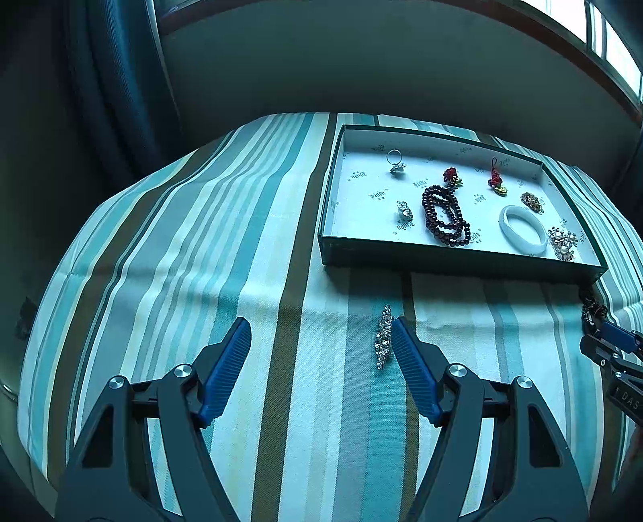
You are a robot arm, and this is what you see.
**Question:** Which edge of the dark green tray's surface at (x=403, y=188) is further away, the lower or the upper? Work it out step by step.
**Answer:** Normal (right, down, forward): x=-0.06, y=-0.60, z=-0.80
Result: Upper

